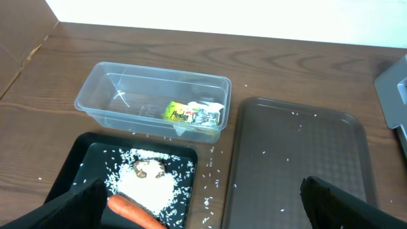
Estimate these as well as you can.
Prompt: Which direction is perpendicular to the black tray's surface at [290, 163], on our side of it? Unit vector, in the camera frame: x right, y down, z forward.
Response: [-0.01, -0.50, -0.87]

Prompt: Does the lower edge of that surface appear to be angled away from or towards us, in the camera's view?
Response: Towards

